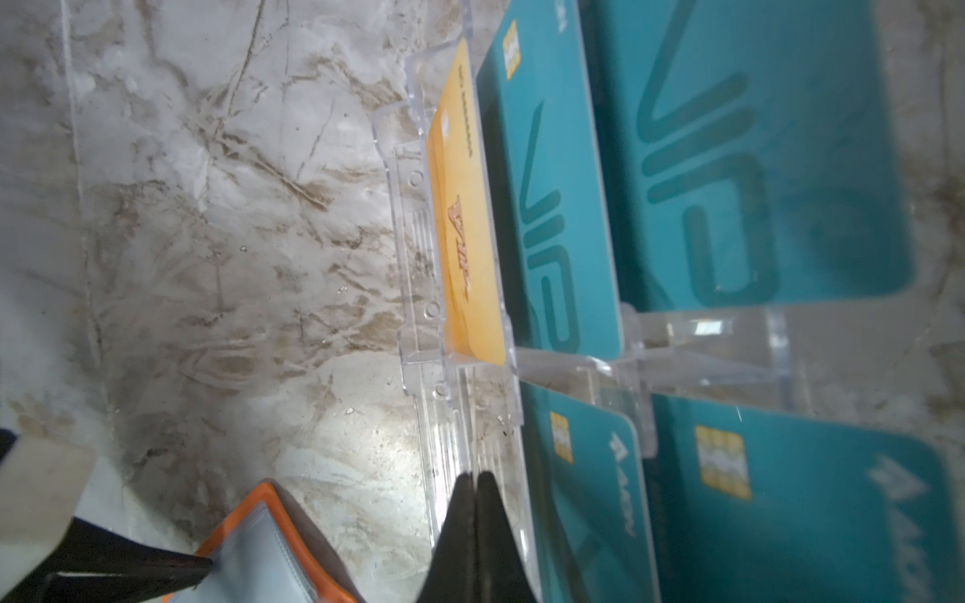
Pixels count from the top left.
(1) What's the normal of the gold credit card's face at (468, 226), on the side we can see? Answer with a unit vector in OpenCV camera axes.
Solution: x=-0.90, y=0.10, z=-0.42
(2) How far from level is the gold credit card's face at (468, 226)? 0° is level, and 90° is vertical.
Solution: 55 degrees
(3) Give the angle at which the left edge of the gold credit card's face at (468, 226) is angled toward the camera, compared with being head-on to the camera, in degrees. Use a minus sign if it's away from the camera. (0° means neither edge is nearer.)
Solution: -67
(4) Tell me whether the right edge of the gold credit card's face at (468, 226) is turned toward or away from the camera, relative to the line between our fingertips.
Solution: Toward
